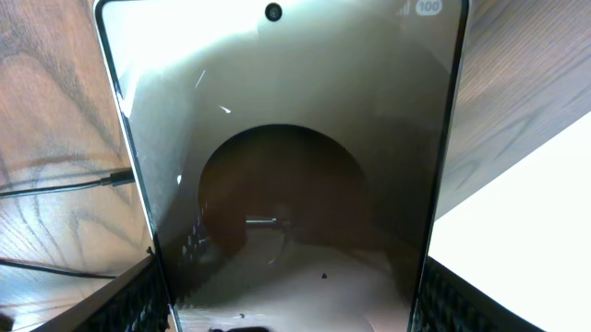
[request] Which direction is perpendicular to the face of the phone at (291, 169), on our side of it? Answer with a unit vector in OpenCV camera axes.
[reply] (0.02, 0.34, -0.94)
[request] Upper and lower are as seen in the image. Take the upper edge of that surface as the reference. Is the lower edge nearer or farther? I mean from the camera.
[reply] farther
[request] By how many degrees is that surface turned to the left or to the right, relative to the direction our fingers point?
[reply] right by 2°
